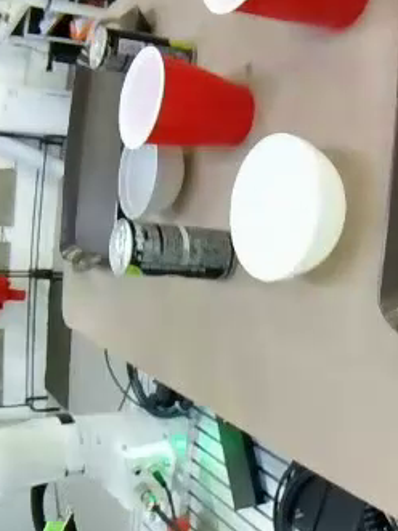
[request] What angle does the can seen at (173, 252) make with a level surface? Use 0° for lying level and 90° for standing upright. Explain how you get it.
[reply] Ends: right (235, 258); left (110, 246)
Axis, left to right (right, down, forward): (0.87, 0.08, 0.48)
Up: (-0.88, -0.05, -0.48)
Result: 88 degrees
